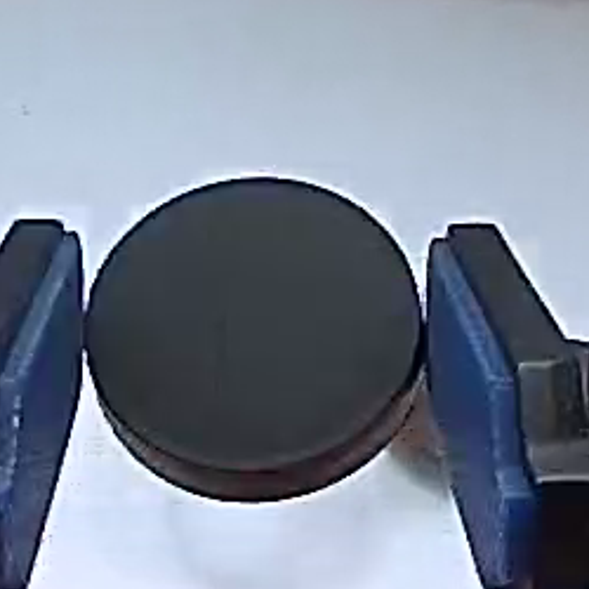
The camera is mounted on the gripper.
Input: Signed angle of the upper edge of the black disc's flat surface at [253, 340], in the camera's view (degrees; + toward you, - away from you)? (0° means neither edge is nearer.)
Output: -17
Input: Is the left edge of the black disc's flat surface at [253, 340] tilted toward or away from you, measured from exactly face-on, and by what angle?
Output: away from me by 3 degrees
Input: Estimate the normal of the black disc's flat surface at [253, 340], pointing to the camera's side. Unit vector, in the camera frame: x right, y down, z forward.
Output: (-0.02, -0.32, -0.95)
